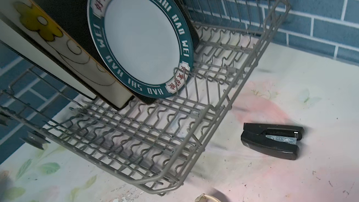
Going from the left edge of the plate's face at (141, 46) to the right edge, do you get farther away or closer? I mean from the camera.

Farther away

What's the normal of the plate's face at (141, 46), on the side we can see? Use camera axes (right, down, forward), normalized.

x=0.43, y=0.14, z=-0.89

